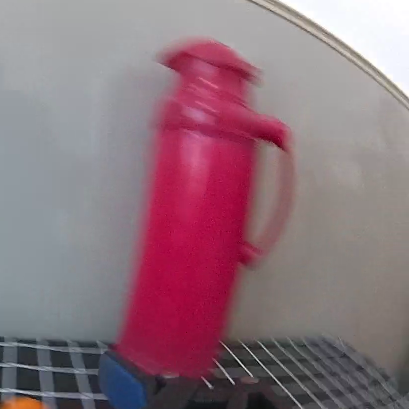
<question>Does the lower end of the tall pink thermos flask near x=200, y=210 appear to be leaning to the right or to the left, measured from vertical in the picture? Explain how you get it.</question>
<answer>Ends: lower x=161, y=377; upper x=212, y=40
Result: to the left</answer>
